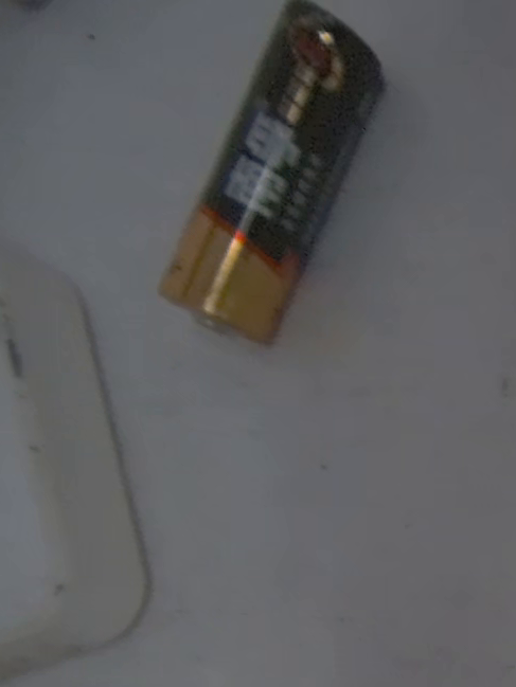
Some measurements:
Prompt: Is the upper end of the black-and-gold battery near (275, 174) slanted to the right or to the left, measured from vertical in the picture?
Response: Right.

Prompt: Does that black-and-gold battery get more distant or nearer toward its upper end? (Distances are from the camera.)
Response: More distant.

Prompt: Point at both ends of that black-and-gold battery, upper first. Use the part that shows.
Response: (335, 17) and (217, 325)

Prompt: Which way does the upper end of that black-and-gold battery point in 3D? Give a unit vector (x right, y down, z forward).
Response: [0.39, -0.92, 0.08]

